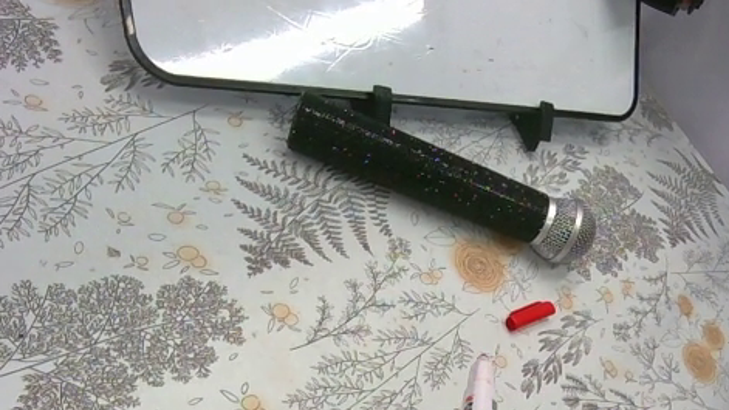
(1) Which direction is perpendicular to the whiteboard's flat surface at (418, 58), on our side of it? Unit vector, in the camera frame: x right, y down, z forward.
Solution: [0.39, -0.07, -0.92]
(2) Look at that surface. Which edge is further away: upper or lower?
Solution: the upper edge
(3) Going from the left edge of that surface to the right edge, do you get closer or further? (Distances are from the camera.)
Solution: further
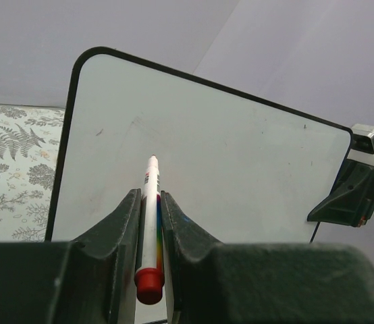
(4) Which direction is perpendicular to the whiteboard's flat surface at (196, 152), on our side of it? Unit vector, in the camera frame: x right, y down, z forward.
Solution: [0.54, 0.28, -0.80]
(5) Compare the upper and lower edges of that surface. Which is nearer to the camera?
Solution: the upper edge
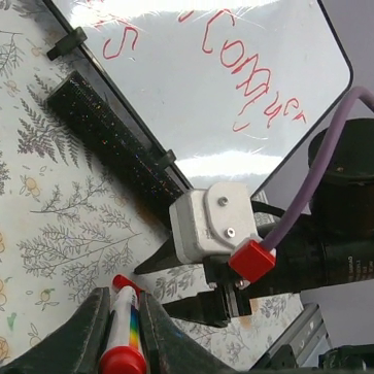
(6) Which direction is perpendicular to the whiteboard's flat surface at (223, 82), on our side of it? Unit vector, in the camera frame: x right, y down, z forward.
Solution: [0.53, 0.01, -0.85]
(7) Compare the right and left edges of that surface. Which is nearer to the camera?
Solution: the left edge
